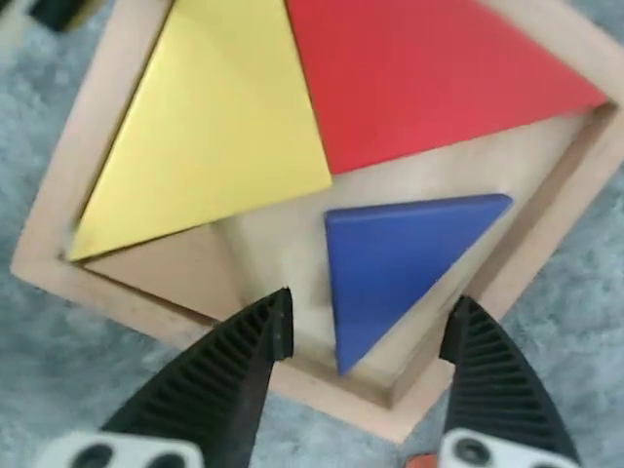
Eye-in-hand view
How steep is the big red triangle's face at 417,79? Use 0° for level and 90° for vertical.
2 deg.
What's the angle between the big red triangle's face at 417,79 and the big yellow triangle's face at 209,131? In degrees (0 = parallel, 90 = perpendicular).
4 deg.
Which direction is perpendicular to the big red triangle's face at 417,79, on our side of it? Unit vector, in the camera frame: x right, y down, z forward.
(0.05, 0.32, -0.95)
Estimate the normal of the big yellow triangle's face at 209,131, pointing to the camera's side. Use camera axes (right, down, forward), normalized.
(-0.02, 0.30, -0.95)
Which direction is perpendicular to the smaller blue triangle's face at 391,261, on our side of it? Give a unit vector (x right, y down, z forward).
(0.07, 0.39, -0.92)
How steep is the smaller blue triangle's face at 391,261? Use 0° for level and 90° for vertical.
6 deg.
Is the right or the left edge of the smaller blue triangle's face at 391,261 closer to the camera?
Left.
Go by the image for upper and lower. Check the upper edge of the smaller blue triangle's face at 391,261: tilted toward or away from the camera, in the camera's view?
Toward.
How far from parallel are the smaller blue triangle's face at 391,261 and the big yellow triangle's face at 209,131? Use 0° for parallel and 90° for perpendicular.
8 deg.
